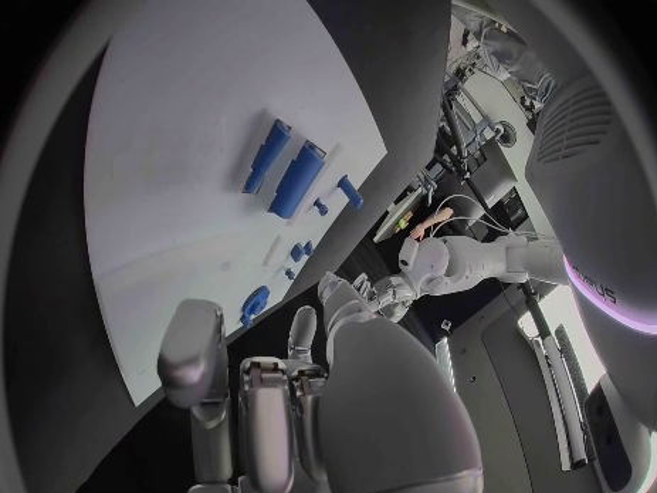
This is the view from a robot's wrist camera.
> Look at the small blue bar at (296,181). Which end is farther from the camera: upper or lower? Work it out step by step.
Ends: lower (277,216); upper (318,147)
Axis, upper to lower (right, down, forward): (-0.63, 0.67, 0.39)
Result: the lower end
